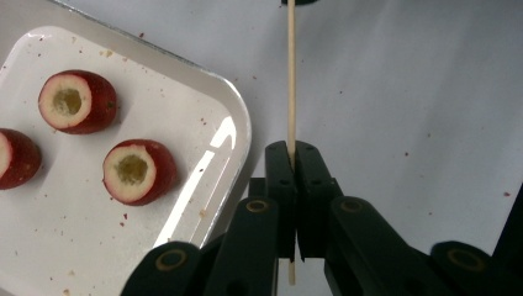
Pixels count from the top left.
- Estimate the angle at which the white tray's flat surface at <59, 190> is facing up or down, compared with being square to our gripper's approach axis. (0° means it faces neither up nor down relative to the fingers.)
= 21 degrees up
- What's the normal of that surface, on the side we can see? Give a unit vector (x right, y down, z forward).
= [-0.04, -0.06, -1.00]
